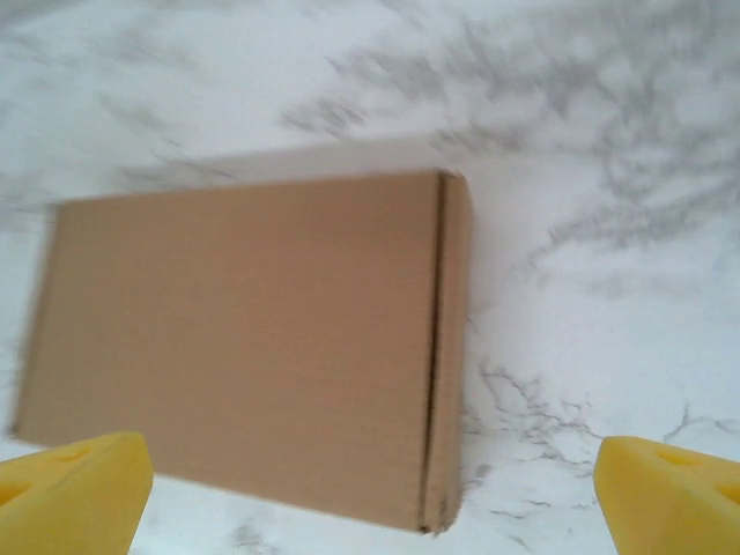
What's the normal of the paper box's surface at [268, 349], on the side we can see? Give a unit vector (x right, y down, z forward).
x=-0.36, y=-0.18, z=-0.91
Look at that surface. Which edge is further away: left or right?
The left edge.
